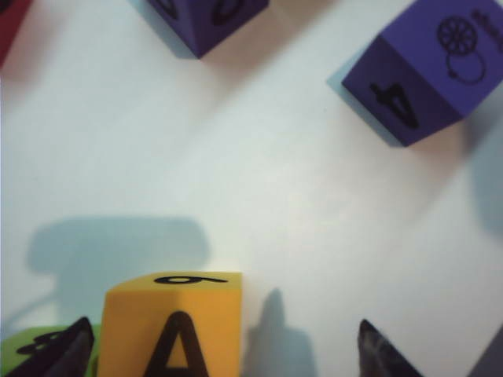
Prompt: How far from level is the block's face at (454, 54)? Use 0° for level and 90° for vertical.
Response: 1 degree

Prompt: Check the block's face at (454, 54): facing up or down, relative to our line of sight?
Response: up

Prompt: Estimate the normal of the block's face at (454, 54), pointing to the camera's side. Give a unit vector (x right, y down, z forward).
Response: x=0.04, y=-0.13, z=-0.99

